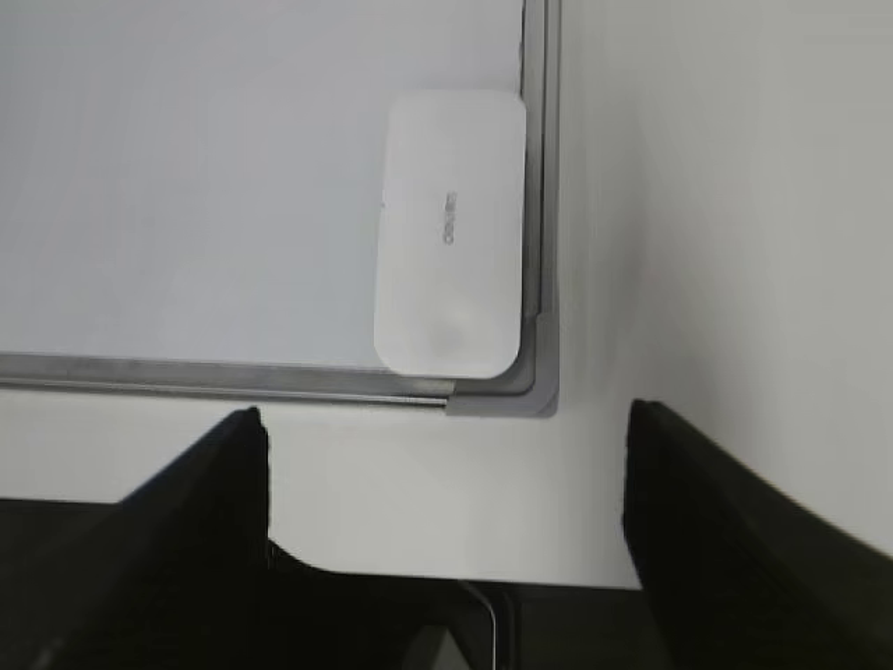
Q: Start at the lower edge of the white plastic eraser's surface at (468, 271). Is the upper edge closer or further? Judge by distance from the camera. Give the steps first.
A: Normal (right, down, forward): [-0.18, -0.26, -0.95]
Result: further
